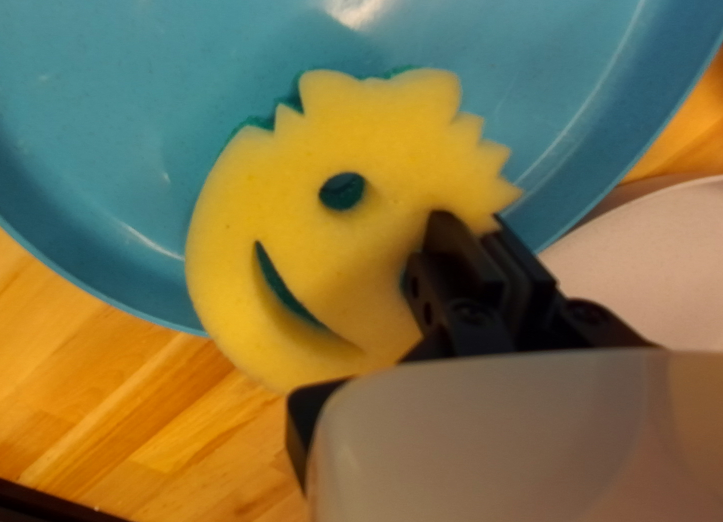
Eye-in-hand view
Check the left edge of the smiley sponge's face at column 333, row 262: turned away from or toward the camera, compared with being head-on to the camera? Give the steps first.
Normal (right, down, forward): (0.20, 0.40, -0.89)
Result: Toward.
